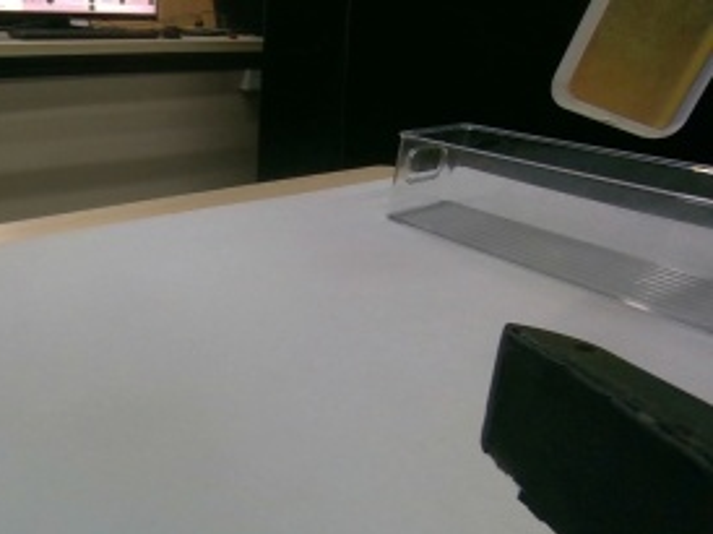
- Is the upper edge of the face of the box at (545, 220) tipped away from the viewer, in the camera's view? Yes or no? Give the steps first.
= Normal (right, down, forward): x=-0.64, y=0.23, z=-0.73
Result: No
